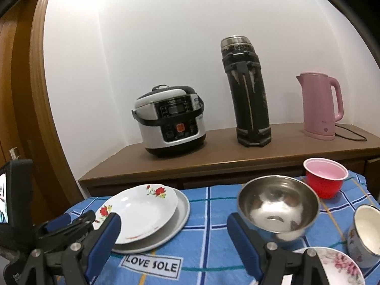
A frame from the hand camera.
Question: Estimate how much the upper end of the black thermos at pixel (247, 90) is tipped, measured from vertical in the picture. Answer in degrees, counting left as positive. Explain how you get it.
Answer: Ends: upper (233, 35); lower (254, 147)
Result: 10

